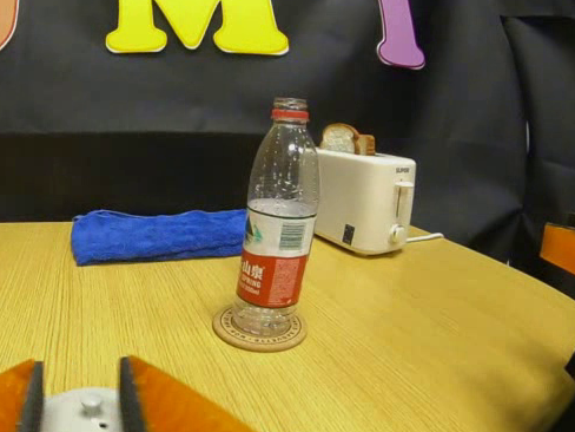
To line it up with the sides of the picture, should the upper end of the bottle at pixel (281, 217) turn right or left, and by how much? turn it 7° left
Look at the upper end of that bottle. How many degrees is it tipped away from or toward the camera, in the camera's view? 12° toward the camera
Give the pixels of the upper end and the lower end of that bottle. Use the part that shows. (287, 98) and (257, 336)
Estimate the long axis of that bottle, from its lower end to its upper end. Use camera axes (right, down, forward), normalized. (0.11, -0.98, -0.18)
